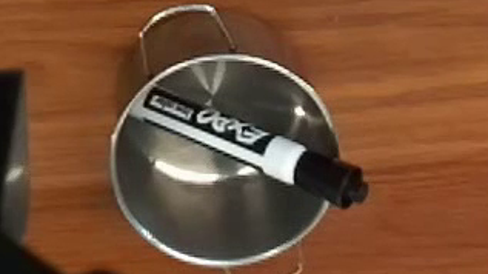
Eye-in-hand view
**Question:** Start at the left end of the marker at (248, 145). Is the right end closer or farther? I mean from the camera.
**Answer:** closer

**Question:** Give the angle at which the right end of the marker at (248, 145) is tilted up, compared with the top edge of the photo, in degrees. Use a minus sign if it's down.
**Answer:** -23

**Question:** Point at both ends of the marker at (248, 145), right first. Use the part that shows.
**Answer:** (367, 196) and (133, 97)

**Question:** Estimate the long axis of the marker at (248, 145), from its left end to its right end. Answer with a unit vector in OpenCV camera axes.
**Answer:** x=0.81, y=0.33, z=-0.49

